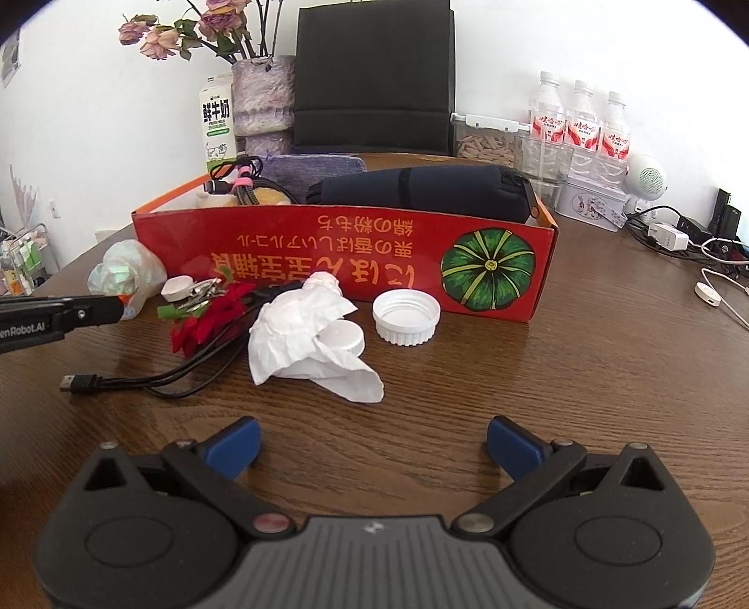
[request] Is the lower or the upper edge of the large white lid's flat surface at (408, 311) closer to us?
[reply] Lower
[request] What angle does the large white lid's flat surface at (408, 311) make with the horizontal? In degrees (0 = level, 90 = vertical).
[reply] 8 deg
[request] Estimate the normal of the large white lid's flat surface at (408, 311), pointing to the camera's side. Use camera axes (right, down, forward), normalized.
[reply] [-0.02, -0.76, -0.65]
